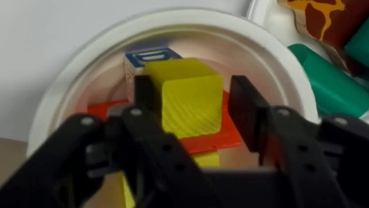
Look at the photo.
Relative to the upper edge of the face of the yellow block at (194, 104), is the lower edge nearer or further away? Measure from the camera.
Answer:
further away
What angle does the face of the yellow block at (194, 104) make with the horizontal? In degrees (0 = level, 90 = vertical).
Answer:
3 degrees
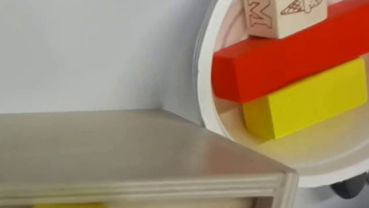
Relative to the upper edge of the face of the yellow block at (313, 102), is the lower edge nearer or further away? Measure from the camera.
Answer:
further away
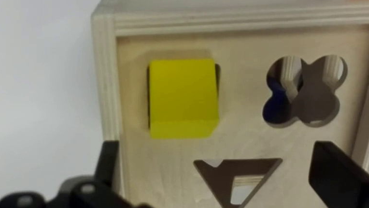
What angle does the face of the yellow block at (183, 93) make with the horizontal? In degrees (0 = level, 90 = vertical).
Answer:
34 degrees
